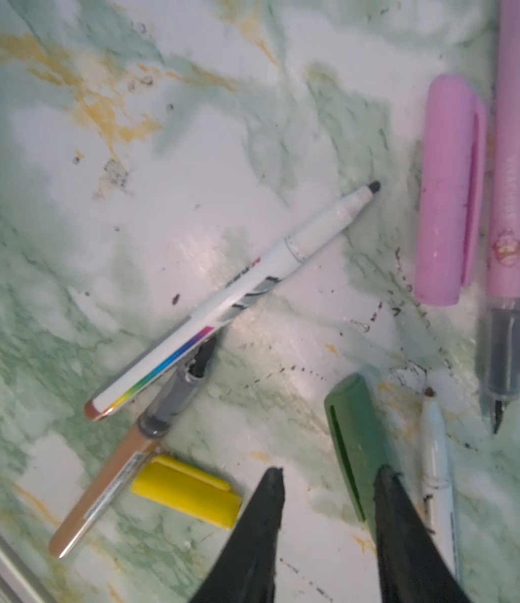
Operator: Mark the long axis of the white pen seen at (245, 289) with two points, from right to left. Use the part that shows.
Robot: (379, 183) and (86, 415)
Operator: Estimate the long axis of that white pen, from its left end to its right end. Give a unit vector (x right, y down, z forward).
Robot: x=0.75, y=-0.56, z=-0.35
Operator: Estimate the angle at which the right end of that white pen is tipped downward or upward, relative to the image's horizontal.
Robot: up by 38 deg
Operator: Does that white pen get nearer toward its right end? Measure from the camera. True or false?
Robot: true
